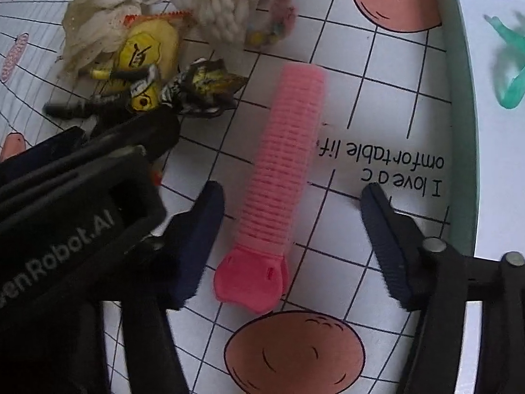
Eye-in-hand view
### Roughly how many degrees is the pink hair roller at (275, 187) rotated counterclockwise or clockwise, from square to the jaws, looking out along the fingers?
18° clockwise

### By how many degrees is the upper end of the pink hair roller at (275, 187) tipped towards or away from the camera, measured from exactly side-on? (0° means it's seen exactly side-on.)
4° away from the camera

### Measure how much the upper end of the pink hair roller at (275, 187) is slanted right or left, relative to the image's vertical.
16° right

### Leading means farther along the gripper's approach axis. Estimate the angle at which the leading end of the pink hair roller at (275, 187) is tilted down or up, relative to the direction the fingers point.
56° up

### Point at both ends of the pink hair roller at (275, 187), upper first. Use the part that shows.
(310, 64) and (241, 309)

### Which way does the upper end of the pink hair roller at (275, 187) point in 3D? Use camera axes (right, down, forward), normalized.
(0.28, -0.96, 0.01)

